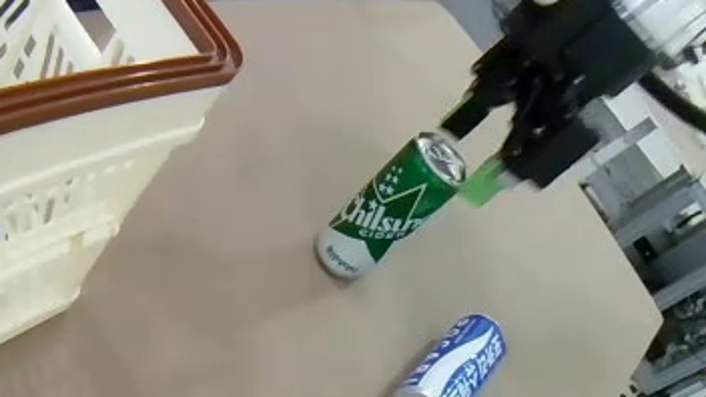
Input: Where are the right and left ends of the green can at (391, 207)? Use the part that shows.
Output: (456, 147) and (327, 269)
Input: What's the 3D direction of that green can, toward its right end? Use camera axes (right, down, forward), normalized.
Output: x=0.58, y=-0.61, z=-0.54
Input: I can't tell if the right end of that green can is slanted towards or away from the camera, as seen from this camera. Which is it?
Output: Towards the camera.
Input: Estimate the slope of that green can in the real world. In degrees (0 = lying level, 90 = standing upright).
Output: 85 degrees.
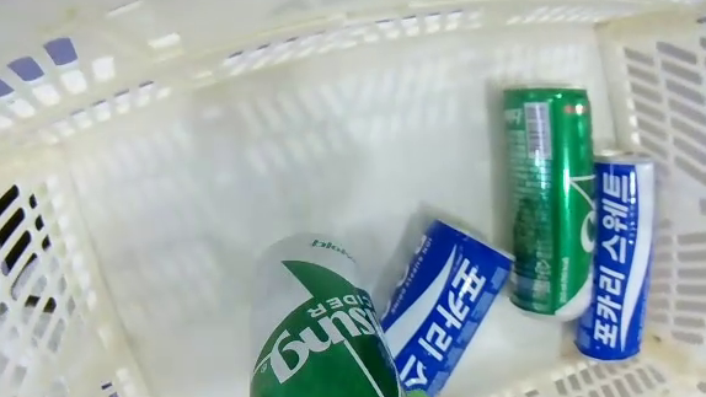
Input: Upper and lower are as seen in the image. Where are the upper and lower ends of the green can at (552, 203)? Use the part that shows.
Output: (545, 86) and (548, 319)
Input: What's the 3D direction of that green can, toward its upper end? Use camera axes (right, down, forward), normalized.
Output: x=-0.11, y=-0.99, z=-0.12
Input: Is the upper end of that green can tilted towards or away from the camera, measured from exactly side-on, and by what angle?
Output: 9 degrees towards the camera.
